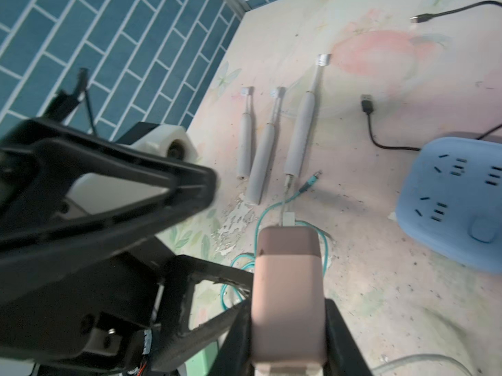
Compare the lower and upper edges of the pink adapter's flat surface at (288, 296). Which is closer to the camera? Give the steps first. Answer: Normal (right, down, forward): x=-0.17, y=-0.57, z=-0.81
Result: The lower edge.
